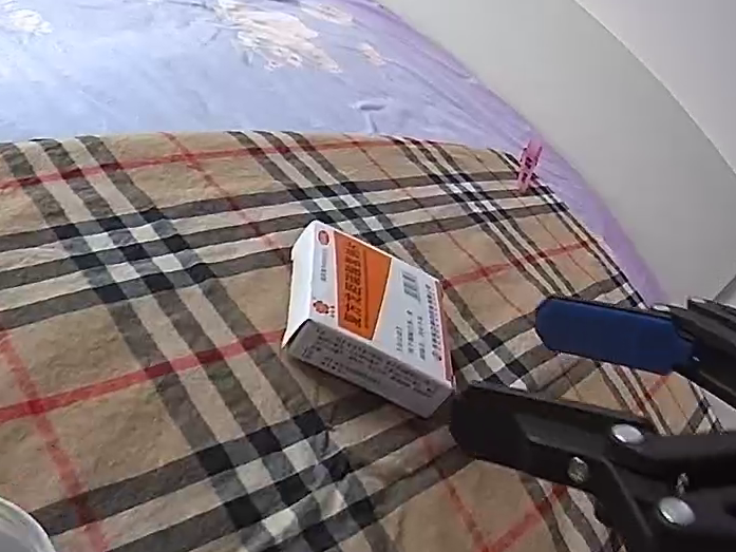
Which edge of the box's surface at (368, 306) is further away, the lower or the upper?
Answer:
The upper edge.
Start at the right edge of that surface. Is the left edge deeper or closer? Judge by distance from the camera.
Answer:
Closer.
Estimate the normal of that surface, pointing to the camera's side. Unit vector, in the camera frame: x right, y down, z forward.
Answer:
x=0.46, y=-0.71, z=-0.54
